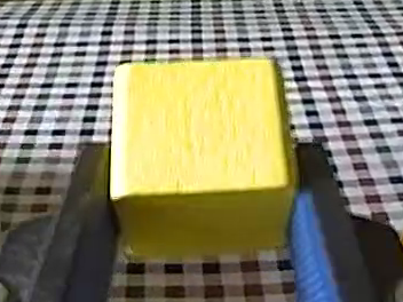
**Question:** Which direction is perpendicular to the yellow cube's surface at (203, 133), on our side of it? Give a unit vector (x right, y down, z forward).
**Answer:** [0.00, -0.36, -0.93]

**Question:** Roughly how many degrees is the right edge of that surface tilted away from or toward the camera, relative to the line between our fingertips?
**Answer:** toward by 1°

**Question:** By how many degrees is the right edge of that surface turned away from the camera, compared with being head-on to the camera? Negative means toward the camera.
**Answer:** 0

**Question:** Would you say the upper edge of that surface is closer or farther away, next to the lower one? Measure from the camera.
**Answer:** farther away

